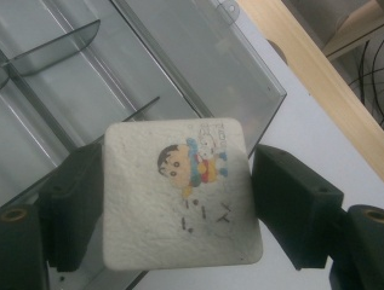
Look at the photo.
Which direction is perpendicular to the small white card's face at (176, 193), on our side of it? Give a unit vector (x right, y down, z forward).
x=0.14, y=-0.30, z=-0.94
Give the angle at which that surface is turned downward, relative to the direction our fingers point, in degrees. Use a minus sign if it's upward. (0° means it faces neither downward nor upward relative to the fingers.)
-36
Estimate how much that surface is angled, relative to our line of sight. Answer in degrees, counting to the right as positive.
5
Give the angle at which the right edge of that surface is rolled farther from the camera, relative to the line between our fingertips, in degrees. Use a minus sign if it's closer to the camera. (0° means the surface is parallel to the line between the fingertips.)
0
